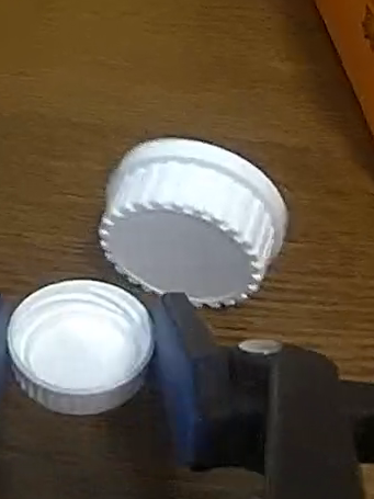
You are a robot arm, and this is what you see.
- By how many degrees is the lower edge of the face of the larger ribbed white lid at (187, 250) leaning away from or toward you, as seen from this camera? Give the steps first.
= Normal (right, down, forward): (-0.27, 0.73, -0.63)
Result: away by 49°
